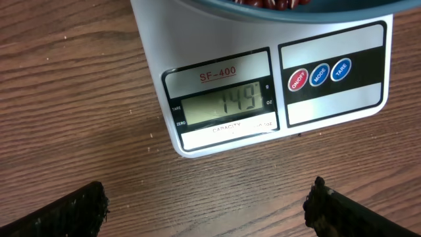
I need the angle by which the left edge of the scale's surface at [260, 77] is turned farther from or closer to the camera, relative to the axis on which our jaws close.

4 degrees closer to the camera

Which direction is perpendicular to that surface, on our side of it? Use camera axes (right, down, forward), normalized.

x=0.06, y=0.30, z=-0.95

